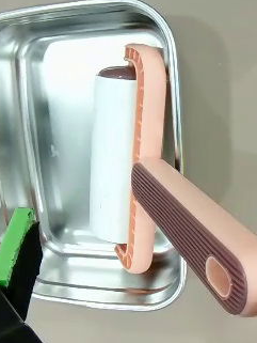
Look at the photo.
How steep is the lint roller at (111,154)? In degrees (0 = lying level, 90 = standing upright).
2 deg

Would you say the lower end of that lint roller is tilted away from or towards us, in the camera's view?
away

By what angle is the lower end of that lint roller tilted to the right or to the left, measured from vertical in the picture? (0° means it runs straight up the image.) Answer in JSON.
{"direction": "left", "degrees": 2}

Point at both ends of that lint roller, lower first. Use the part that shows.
(108,242) and (115,65)

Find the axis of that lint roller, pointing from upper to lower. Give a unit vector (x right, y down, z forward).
[-0.05, 0.93, 0.35]

